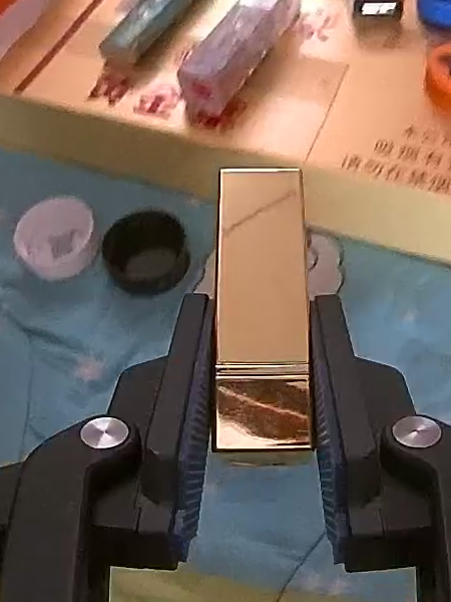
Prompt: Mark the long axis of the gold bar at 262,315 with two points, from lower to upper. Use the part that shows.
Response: 267,461 and 257,168

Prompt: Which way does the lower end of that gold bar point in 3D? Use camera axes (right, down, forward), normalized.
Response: [0.00, 0.93, -0.36]

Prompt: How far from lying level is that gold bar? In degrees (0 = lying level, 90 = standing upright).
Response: 10°

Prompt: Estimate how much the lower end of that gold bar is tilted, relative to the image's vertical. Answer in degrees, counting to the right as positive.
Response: 2

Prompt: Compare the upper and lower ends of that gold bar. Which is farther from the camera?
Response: upper

